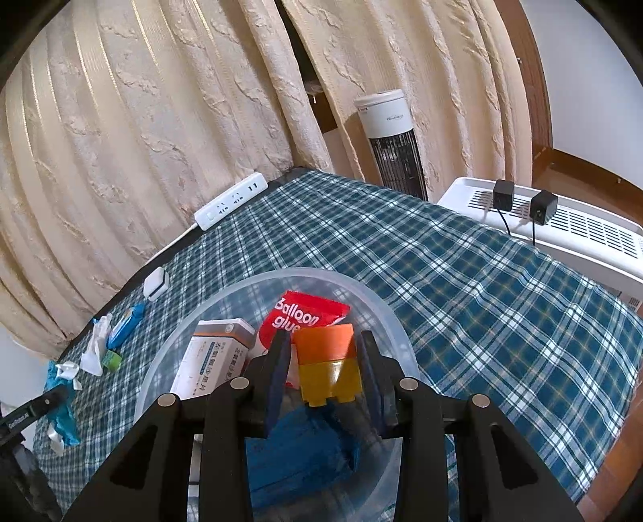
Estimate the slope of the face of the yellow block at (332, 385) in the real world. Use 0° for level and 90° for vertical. 44°
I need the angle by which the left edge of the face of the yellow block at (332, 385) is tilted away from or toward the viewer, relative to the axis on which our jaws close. Away by 2°
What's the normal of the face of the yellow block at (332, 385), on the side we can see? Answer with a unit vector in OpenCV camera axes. [-0.03, -0.21, -0.98]
